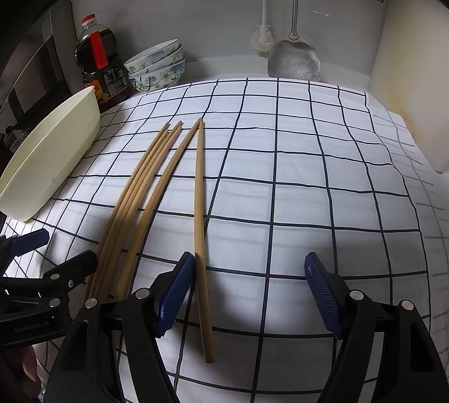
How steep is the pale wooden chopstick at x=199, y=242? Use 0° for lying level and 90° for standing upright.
1 deg.
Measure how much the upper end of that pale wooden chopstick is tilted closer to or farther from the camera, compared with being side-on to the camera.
39 deg farther from the camera.
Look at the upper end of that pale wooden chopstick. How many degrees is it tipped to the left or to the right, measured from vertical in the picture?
2 deg to the left.
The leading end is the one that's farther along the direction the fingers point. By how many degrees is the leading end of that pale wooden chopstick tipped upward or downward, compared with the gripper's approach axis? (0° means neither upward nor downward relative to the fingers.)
42 deg upward.
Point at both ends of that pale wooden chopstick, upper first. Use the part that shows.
x=202, y=120 and x=211, y=362
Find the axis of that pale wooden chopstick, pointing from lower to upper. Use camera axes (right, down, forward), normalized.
x=-0.07, y=-0.80, z=0.60
